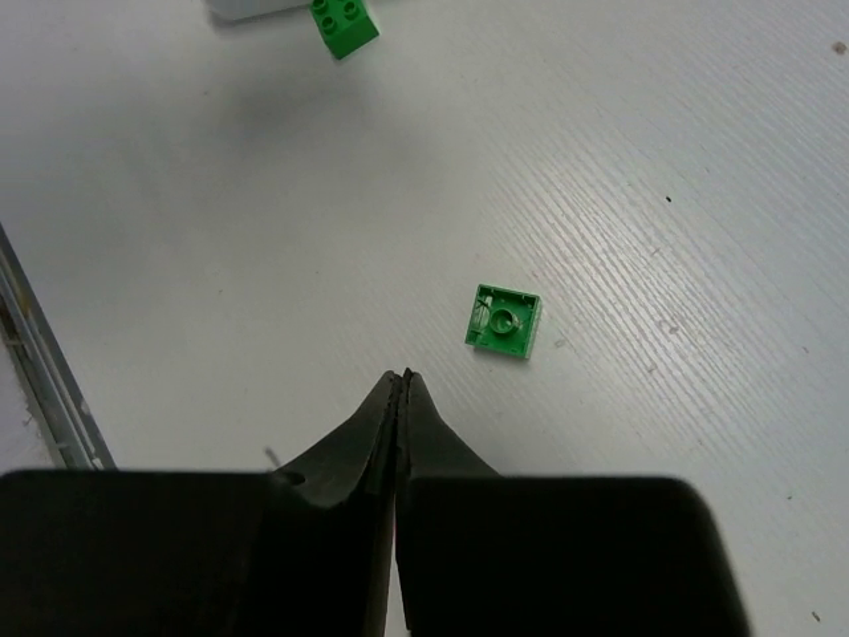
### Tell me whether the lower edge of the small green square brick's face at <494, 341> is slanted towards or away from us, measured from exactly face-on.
towards

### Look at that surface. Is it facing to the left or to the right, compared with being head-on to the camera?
left

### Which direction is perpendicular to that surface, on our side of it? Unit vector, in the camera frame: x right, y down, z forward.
x=-0.36, y=-0.18, z=-0.91

